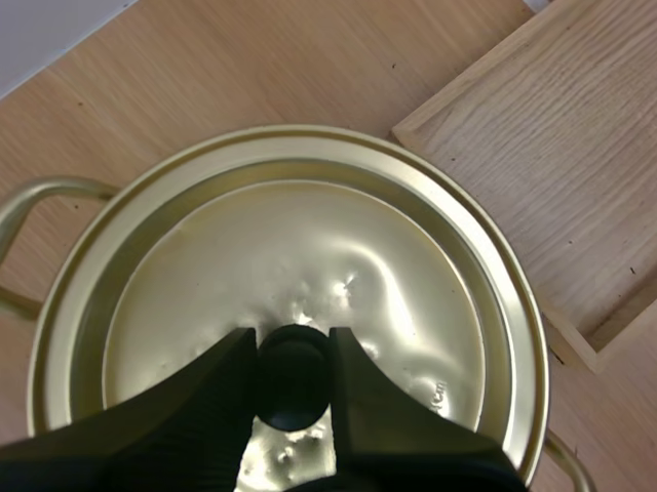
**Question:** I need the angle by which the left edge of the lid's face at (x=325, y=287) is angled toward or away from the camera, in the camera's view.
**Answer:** 1° away from the camera

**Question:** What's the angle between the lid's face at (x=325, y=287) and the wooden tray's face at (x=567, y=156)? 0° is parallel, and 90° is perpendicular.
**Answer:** 4°

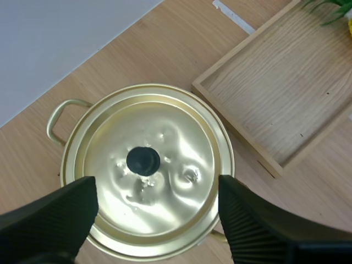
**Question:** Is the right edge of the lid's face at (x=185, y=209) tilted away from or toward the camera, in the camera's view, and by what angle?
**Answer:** 3° toward the camera

